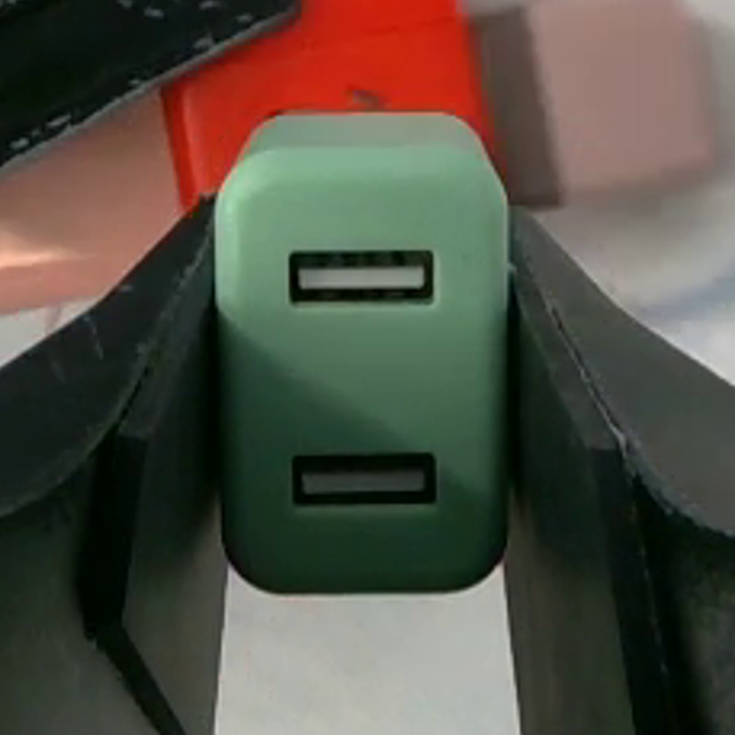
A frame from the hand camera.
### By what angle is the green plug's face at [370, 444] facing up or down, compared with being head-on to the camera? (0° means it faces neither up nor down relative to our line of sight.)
Down by 21 degrees.

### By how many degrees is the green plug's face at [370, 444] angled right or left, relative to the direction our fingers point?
0 degrees.

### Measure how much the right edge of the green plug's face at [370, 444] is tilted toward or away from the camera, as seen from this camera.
0 degrees.

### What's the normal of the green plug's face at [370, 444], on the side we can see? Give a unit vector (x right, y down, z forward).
[-0.01, 0.30, -0.95]

